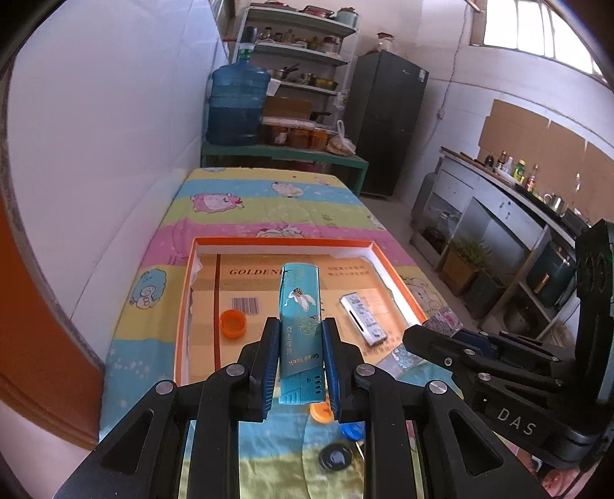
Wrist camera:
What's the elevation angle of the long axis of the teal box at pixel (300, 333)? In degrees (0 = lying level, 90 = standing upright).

15°.

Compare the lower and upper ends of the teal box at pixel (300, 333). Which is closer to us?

The lower end.

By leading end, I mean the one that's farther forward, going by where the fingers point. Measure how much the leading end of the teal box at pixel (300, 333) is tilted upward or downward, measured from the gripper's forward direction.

Upward by 39°.

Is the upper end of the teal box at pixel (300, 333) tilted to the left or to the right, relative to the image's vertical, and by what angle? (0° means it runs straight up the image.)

To the left by 3°.

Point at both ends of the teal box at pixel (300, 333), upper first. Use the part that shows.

(297, 263) and (304, 404)

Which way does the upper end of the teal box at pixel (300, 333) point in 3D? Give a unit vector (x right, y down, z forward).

x=-0.06, y=-0.78, z=0.63

